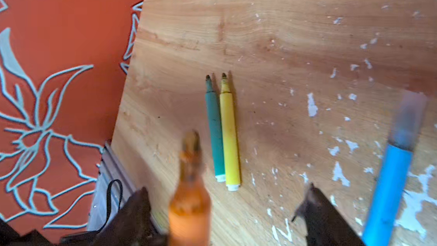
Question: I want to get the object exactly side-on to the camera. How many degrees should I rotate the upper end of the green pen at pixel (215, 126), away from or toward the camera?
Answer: Turn it 15° toward the camera.

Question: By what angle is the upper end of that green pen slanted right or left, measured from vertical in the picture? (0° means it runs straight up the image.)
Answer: 6° left.

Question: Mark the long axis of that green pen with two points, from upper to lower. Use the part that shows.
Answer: (209, 74) and (221, 182)

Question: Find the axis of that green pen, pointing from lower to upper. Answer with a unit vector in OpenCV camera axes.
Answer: x=-0.12, y=-0.96, z=0.27

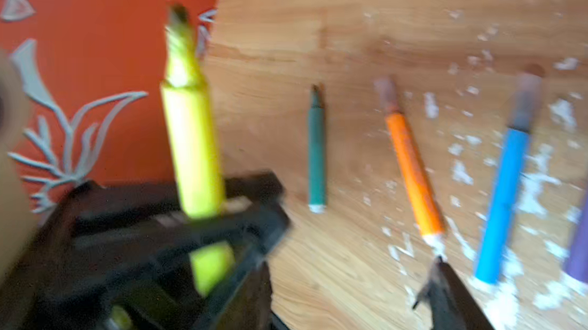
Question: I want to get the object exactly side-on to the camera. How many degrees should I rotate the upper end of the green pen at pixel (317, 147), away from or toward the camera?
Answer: Turn it 10° toward the camera.

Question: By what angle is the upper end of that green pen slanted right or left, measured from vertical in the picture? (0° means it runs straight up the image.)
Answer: 1° left.

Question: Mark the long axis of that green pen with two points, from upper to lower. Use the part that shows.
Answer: (316, 84) and (317, 213)

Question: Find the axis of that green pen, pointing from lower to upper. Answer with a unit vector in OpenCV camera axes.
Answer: x=-0.01, y=-0.99, z=0.13

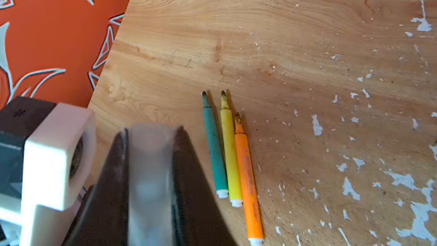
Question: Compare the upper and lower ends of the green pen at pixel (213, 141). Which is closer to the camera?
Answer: Lower.

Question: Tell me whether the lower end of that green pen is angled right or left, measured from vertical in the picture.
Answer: Right.

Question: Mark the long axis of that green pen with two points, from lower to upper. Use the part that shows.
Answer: (224, 198) and (204, 91)

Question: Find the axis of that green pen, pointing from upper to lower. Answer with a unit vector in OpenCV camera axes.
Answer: x=0.18, y=0.91, z=-0.39

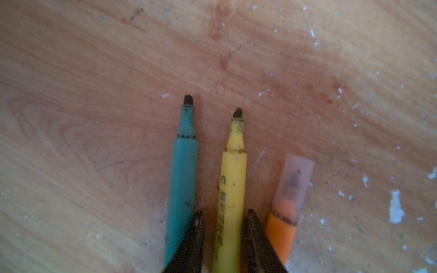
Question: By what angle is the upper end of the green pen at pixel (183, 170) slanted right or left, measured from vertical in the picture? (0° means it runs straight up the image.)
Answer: 5° right.

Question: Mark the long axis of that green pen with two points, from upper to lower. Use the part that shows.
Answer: (190, 95) and (175, 265)

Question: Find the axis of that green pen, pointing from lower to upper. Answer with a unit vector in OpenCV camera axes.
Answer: x=0.07, y=-1.00, z=0.05

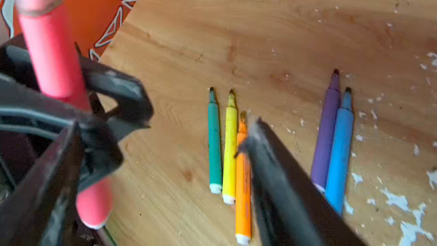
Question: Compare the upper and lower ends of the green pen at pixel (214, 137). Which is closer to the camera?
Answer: Lower.

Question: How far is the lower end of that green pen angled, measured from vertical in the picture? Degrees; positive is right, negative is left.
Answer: 2

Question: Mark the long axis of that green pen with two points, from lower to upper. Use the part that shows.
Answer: (216, 194) and (212, 87)

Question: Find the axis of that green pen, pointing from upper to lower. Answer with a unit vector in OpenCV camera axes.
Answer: x=0.02, y=0.90, z=-0.44

